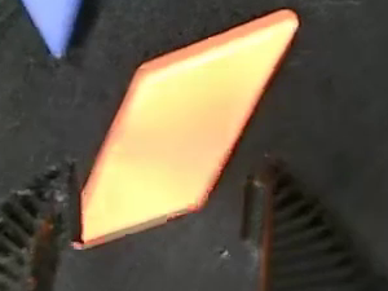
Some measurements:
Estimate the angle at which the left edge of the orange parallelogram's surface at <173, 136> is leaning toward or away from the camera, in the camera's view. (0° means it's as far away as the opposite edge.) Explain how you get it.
Normal (right, down, forward): x=0.15, y=0.49, z=-0.86
Result: toward the camera by 8 degrees

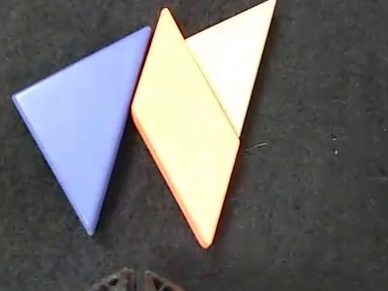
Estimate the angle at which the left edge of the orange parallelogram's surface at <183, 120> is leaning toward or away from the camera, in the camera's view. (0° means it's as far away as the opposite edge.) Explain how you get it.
Normal (right, down, forward): x=0.14, y=-0.25, z=-0.96
Result: toward the camera by 7 degrees

